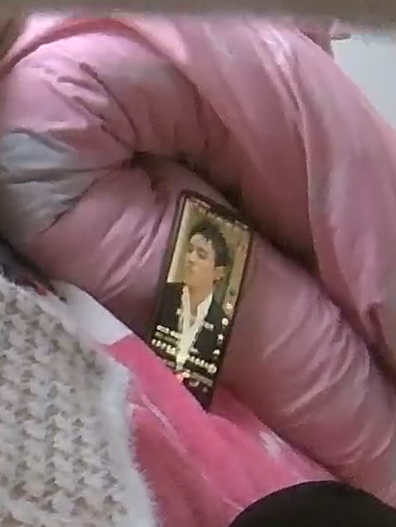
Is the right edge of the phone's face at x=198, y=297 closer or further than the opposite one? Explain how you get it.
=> Normal (right, down, forward): (0.53, -0.17, -0.83)
Result: Further
